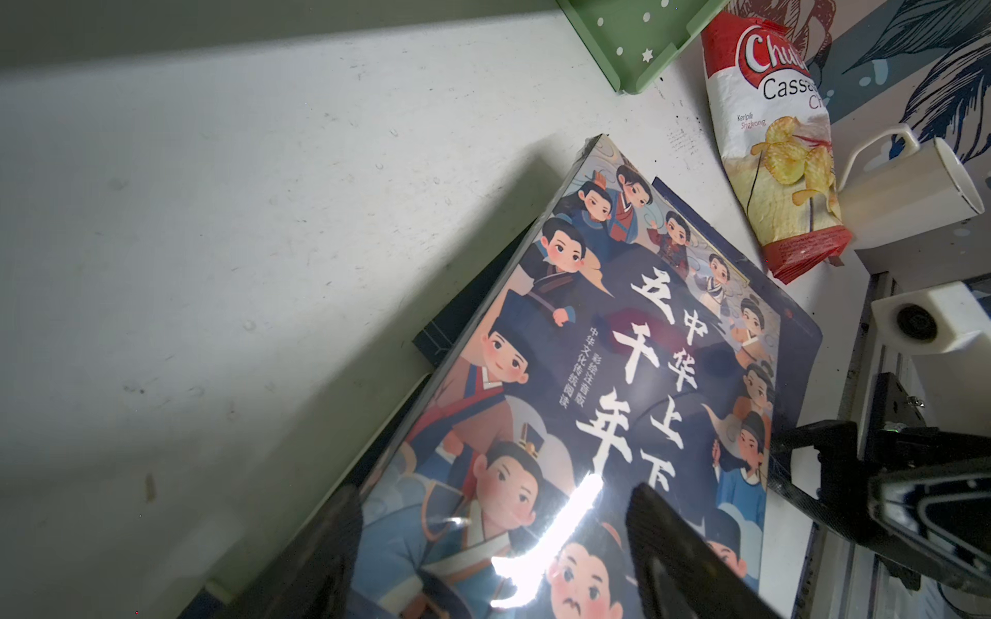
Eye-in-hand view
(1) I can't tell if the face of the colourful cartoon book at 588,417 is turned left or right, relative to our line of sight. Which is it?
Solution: right
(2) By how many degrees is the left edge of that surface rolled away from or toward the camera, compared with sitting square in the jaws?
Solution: toward by 25 degrees
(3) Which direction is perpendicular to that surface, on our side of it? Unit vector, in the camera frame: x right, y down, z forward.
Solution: [0.43, -0.30, -0.85]
